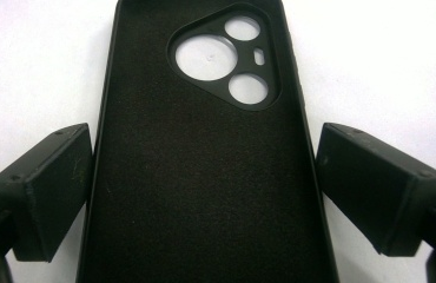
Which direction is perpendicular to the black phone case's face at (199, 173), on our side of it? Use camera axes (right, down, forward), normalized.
[0.11, -0.38, -0.92]
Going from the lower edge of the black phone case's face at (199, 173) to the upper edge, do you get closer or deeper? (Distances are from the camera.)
deeper
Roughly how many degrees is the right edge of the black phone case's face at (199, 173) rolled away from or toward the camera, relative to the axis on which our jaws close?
0 degrees
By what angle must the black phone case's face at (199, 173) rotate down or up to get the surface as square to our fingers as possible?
turn it 40 degrees down
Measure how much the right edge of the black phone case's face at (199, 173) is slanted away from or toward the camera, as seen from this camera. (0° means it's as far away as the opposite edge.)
3 degrees away
